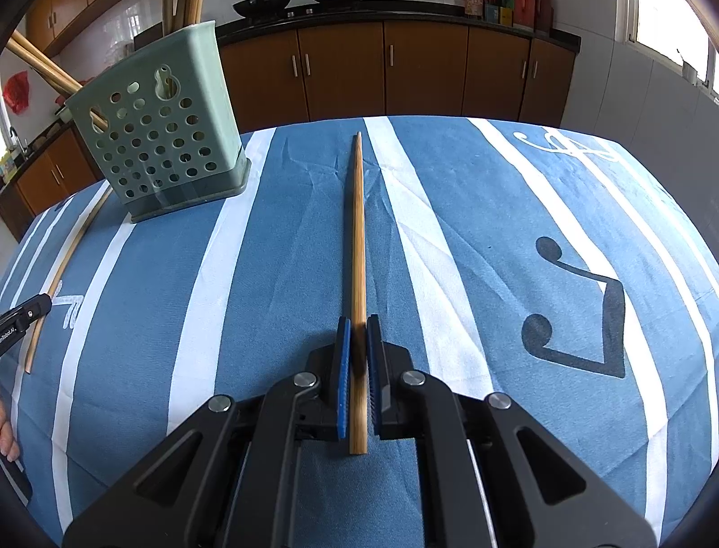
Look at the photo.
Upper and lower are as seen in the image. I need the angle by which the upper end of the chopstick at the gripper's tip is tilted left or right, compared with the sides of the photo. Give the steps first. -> Ends: upper [358, 132]; lower [359, 454]
Result: 0 deg
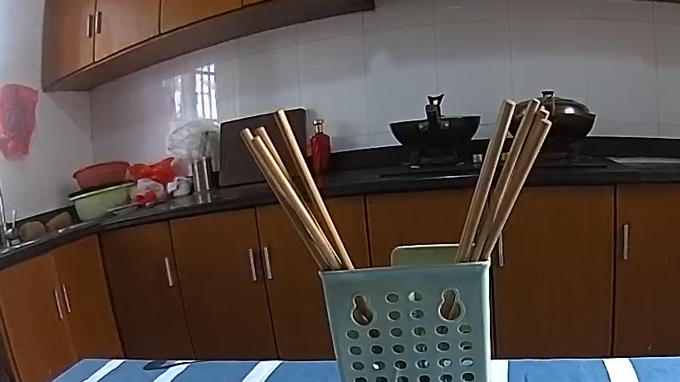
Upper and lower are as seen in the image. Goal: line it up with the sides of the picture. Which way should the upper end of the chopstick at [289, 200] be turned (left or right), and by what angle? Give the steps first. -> Ends: upper [246, 127]; lower [335, 272]
Result: Turn it 32 deg right
